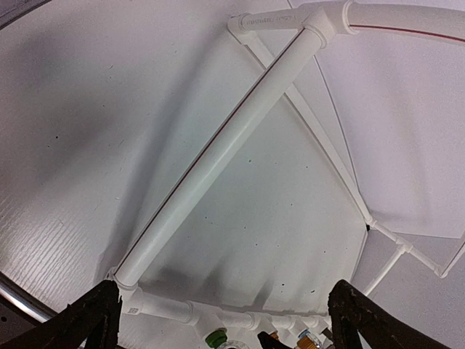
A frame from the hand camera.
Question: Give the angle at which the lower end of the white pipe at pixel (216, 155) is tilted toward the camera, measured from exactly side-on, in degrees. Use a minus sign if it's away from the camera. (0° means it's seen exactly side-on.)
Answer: -4

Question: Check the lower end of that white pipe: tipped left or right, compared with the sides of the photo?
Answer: left

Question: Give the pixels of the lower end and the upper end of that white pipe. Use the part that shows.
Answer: (120, 284) and (316, 29)

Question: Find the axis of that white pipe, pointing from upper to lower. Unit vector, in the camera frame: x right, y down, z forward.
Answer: x=-0.61, y=0.79, z=0.06

